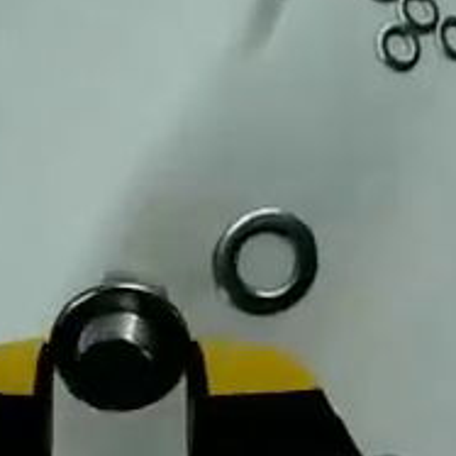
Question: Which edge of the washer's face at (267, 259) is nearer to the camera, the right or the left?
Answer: Left.

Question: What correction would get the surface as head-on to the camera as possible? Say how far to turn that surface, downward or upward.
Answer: Turn it up by 4 degrees.

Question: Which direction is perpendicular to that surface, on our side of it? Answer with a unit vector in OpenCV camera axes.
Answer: [0.16, 0.02, -0.99]

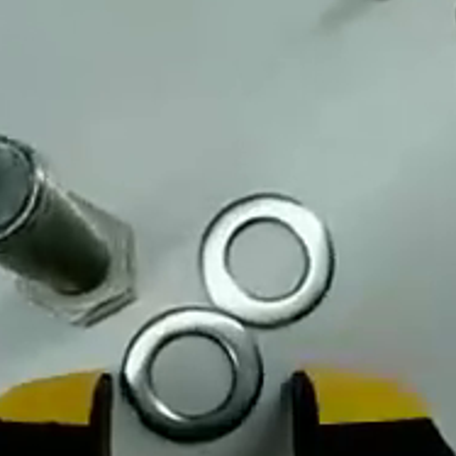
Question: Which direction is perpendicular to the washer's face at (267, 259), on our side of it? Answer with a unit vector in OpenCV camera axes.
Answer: [0.04, -0.24, -0.97]

